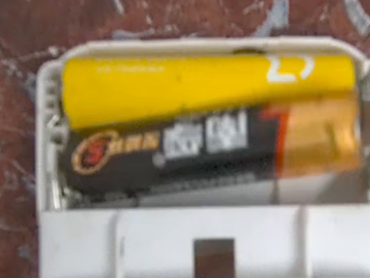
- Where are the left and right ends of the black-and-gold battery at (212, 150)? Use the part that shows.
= (62, 171) and (360, 130)
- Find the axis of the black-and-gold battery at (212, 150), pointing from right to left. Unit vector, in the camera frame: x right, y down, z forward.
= [-0.98, 0.13, 0.15]
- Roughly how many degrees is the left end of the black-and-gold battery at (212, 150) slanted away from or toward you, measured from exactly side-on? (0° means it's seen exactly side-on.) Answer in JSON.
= {"direction": "away", "degrees": 6}
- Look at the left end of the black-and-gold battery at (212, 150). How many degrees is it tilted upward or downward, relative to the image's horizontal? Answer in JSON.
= {"direction": "down", "degrees": 8}
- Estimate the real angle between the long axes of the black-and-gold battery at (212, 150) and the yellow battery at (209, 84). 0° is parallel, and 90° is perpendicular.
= 4 degrees
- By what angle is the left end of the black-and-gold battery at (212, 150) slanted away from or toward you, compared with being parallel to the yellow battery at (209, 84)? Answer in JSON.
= {"direction": "away", "degrees": 3}
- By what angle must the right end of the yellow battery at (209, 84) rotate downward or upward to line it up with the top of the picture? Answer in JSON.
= {"turn": "down", "degrees": 5}
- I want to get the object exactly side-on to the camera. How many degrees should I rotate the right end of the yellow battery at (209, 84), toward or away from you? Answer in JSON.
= {"turn": "away", "degrees": 3}
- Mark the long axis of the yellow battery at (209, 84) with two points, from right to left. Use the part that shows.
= (356, 70) and (62, 97)
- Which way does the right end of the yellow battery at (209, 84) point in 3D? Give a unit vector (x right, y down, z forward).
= [0.99, -0.09, -0.09]
